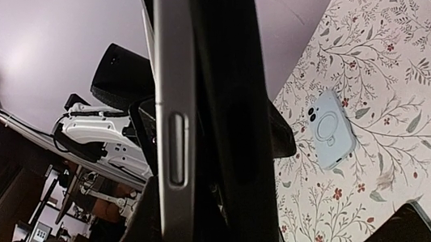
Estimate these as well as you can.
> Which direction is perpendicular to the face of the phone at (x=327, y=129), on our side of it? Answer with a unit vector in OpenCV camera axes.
[-0.85, -0.39, -0.35]
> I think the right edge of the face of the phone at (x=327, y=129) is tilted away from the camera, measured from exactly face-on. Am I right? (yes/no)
no
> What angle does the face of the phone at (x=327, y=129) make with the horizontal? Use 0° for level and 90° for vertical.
1 degree
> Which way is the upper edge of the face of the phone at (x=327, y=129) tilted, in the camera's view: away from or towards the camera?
away
